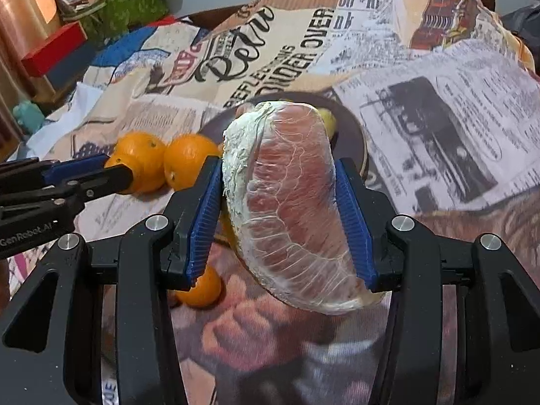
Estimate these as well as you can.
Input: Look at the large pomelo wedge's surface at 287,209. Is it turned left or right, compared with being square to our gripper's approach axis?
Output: Right.
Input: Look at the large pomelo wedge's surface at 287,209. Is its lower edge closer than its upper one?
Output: No.
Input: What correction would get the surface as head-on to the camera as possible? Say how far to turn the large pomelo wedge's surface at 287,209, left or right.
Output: Turn it left by 26°.
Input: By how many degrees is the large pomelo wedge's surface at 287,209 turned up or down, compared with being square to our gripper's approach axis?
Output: Up by 26°.
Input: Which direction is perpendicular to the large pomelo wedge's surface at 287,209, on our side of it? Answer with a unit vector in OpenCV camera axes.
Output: x=0.38, y=0.16, z=-0.91
